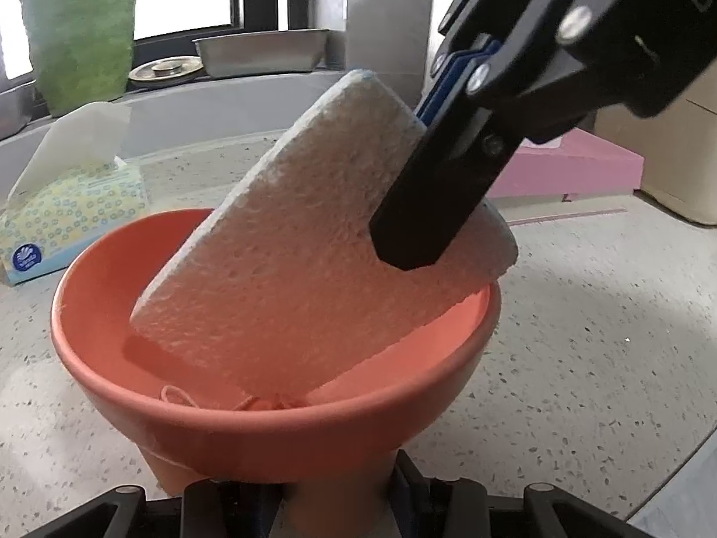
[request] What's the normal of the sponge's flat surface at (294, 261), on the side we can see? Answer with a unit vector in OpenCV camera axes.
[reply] [0.07, 0.45, -0.89]
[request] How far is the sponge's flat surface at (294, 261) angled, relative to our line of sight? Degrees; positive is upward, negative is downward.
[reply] -26
